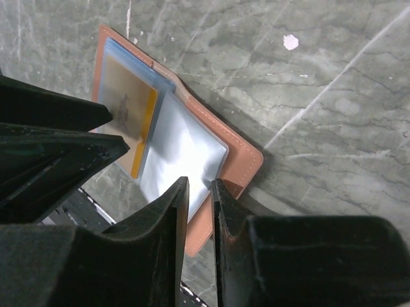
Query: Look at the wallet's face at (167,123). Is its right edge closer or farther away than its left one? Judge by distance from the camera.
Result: Closer.
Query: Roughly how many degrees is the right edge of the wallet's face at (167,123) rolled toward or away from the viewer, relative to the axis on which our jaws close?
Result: 35 degrees toward the viewer.
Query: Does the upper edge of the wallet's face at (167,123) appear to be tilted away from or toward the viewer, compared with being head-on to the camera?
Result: Toward the viewer.
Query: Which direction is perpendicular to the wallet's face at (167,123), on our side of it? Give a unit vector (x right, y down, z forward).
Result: x=-0.60, y=0.27, z=-0.76
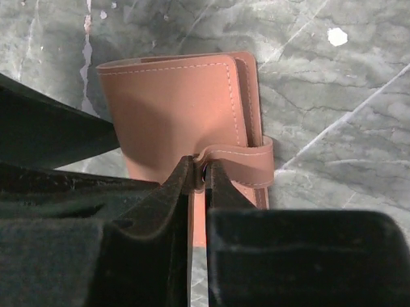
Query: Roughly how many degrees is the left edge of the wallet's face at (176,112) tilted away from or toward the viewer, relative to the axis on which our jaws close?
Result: 18 degrees away from the viewer.
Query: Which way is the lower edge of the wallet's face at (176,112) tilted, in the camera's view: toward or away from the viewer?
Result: Away from the viewer.
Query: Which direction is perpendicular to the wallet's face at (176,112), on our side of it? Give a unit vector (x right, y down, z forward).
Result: x=-0.34, y=0.49, z=-0.80
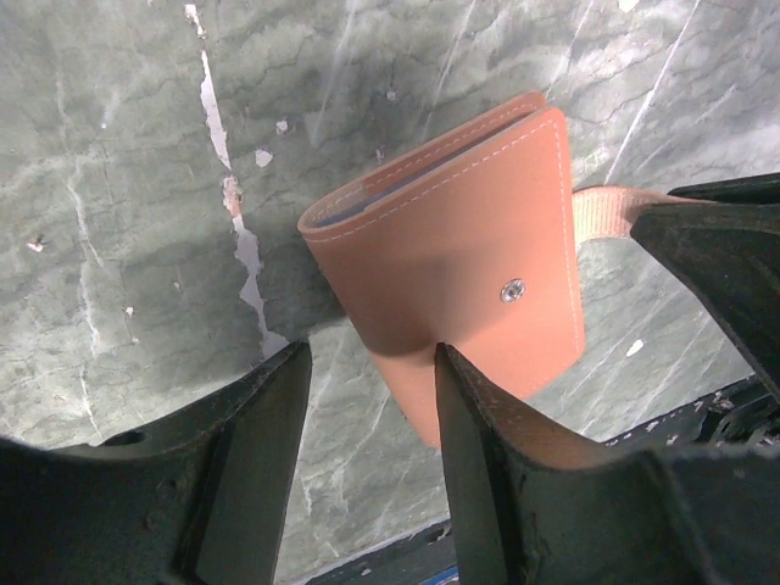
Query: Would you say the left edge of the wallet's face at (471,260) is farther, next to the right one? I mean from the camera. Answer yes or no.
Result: No.
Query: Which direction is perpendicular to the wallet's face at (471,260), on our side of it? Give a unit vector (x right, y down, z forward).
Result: x=0.39, y=0.53, z=-0.76
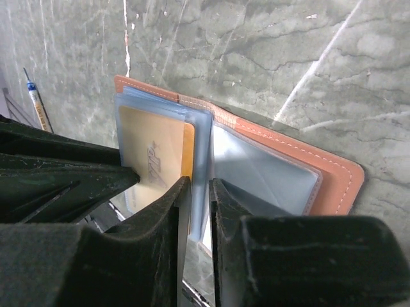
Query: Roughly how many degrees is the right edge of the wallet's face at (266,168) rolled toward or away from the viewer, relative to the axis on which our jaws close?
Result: 45 degrees toward the viewer.
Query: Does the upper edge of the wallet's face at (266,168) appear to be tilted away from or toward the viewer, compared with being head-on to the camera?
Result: Toward the viewer.
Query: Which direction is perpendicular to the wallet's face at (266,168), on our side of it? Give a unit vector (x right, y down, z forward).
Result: x=-0.72, y=0.22, z=-0.66
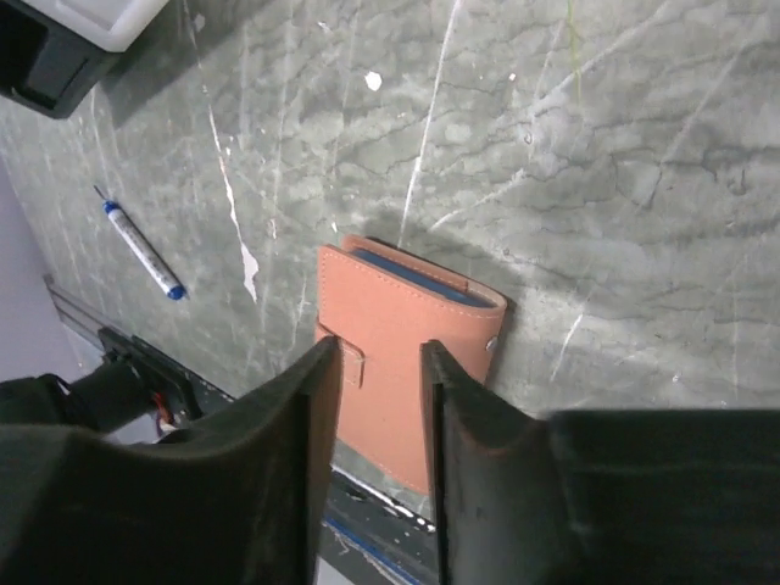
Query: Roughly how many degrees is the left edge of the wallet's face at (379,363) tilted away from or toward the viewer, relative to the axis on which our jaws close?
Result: 36 degrees away from the viewer.
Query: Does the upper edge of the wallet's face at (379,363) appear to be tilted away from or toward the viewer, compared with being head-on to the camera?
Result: Toward the viewer.
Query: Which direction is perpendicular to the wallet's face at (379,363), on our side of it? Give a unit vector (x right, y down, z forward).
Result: x=-0.61, y=0.40, z=-0.69
